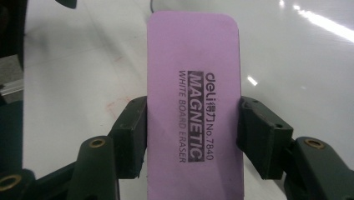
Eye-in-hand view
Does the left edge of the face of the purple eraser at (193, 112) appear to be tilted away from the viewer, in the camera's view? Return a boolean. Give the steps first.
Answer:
Normal (right, down, forward): [0.10, -0.06, -0.99]
Result: False
